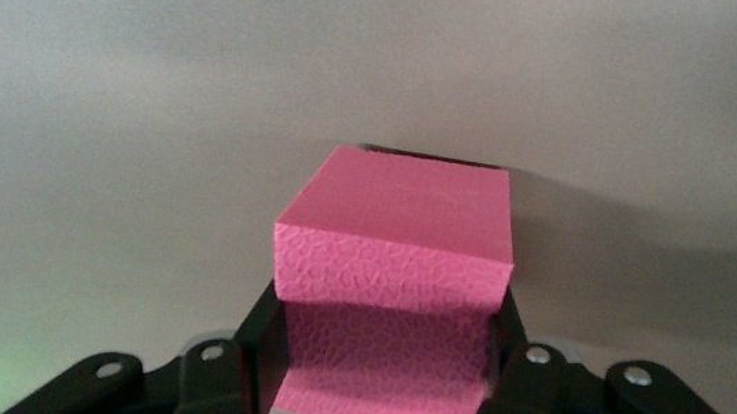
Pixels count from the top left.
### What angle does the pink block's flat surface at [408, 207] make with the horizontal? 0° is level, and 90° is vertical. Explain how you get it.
Normal (right, down, forward): (0.10, -0.88, -0.47)
Up: (-0.27, 0.48, -0.83)
Result: 87 degrees

